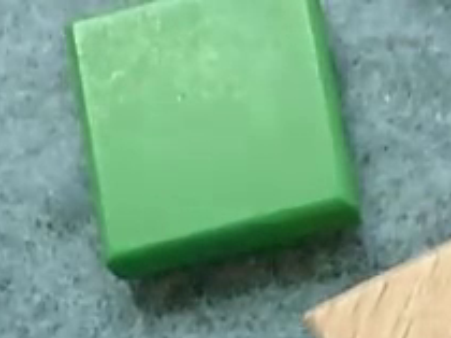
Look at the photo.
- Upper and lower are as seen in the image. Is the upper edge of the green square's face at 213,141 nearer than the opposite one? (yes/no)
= No
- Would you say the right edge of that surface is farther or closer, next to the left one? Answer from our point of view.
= Closer
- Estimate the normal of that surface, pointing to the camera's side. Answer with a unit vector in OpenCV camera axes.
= x=-0.19, y=-0.39, z=-0.90
